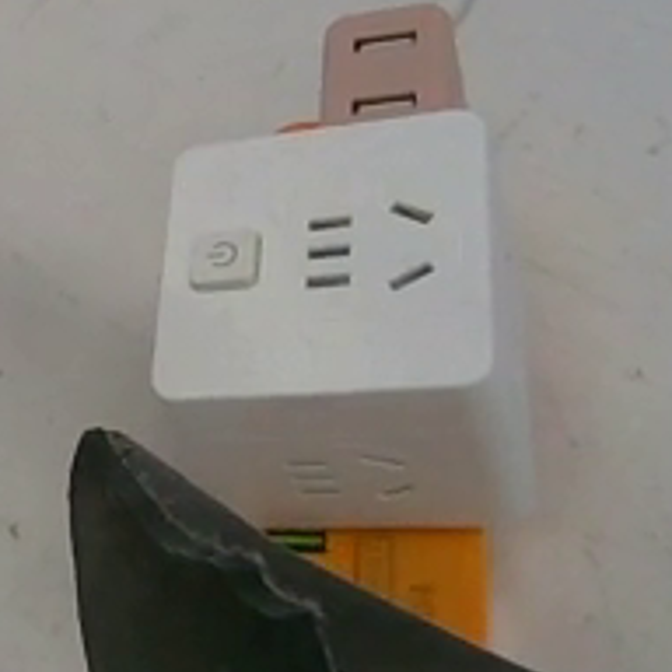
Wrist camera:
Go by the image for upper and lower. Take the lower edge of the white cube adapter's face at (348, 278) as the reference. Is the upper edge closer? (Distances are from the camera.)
nope
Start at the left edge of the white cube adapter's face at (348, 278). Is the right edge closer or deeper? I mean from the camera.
closer
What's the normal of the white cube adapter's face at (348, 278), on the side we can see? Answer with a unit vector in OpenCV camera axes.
[-0.18, -0.50, -0.85]
